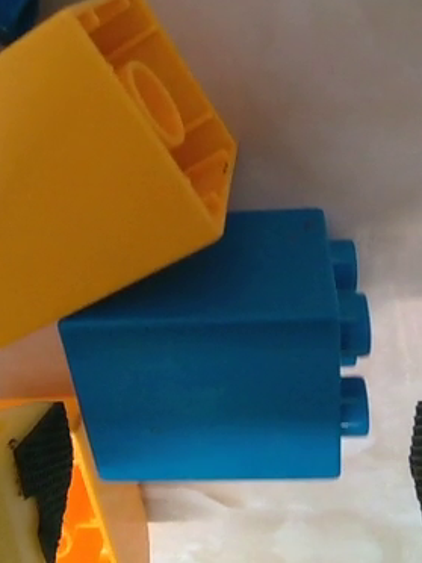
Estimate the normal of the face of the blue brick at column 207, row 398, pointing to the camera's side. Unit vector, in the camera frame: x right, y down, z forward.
(-0.07, 0.56, -0.82)
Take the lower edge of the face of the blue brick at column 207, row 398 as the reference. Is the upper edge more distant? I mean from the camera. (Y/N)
N
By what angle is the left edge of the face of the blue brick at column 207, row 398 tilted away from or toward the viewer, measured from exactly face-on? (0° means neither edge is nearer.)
Away by 6°
